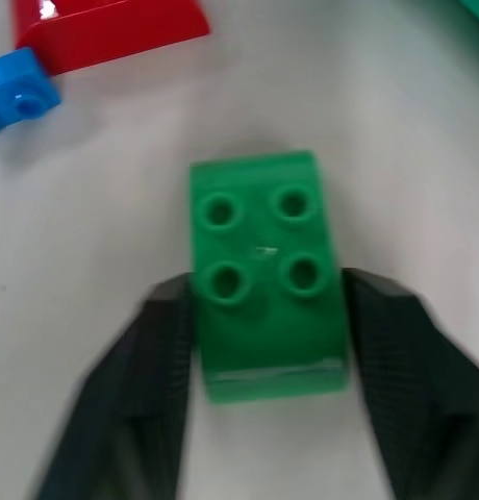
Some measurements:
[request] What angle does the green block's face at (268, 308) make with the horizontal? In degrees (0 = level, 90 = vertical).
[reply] 6°
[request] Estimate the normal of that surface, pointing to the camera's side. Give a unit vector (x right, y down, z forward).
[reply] (-0.06, -0.16, -0.98)
